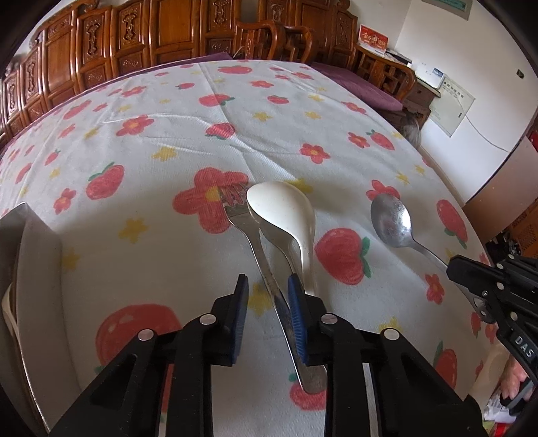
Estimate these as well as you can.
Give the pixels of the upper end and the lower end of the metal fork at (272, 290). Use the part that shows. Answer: (232, 183) and (315, 394)
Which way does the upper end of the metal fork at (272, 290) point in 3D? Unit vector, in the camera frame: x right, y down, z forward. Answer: (-0.35, -0.80, 0.48)
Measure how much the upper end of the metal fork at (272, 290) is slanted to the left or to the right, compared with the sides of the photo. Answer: 22° to the left
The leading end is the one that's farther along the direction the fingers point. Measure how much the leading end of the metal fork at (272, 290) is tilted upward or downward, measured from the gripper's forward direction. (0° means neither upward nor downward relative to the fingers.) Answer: 46° upward
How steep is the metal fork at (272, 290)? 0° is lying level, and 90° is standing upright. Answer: 0°
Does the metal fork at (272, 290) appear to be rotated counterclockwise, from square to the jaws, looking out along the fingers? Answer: yes
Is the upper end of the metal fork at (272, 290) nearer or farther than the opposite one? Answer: farther
